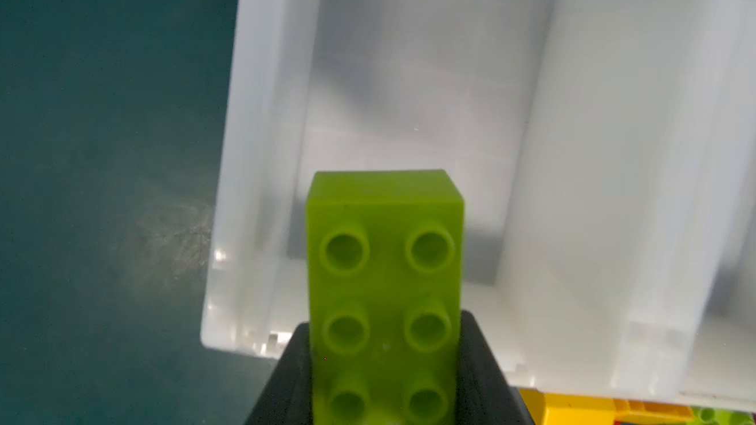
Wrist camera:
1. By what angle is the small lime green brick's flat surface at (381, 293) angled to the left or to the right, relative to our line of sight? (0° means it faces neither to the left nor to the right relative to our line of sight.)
1 degree right
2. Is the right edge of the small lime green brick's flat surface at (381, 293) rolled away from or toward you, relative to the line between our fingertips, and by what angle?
1 degree toward
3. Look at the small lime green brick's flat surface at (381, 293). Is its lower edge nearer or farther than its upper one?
Farther
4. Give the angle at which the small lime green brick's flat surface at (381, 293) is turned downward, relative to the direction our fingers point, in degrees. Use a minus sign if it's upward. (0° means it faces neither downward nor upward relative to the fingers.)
-21
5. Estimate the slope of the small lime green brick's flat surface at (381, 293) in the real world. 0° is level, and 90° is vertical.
3 degrees
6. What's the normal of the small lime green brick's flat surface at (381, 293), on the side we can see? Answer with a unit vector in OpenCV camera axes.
[0.01, 0.33, -0.95]
